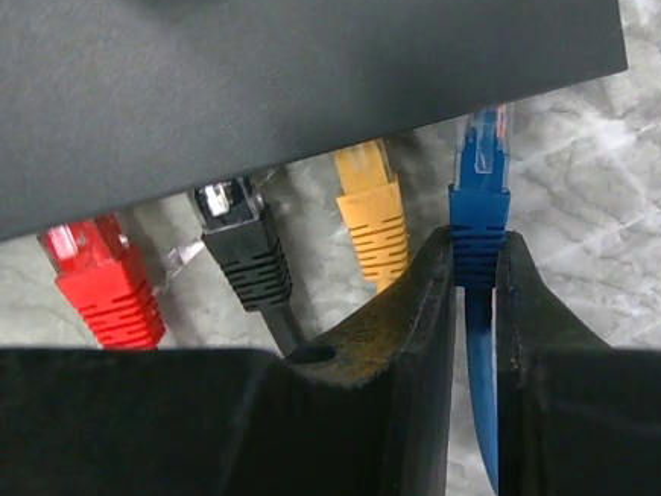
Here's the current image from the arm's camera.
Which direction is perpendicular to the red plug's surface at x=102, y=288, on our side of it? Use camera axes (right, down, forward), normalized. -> x=0.02, y=0.44, z=-0.90
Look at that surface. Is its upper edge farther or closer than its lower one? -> Closer.
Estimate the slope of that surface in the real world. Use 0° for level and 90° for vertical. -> 4°.
